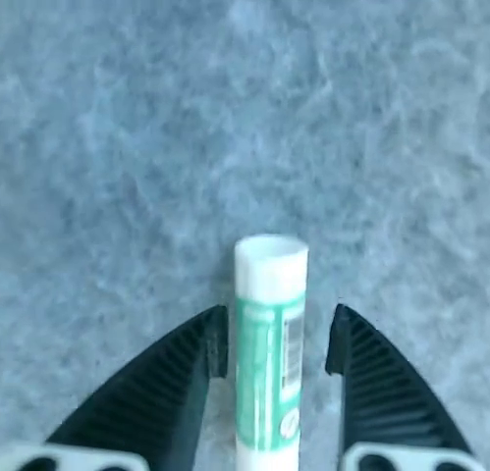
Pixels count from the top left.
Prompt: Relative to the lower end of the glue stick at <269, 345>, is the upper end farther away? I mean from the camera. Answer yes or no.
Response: no

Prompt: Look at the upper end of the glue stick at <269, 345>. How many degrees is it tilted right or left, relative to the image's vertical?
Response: 0°

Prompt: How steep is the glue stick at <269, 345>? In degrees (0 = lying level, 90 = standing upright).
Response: 2°

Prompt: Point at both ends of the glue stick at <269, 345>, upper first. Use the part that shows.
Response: <270, 234> and <269, 470>

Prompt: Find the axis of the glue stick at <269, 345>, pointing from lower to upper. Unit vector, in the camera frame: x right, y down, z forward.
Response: x=-0.01, y=-0.97, z=-0.26

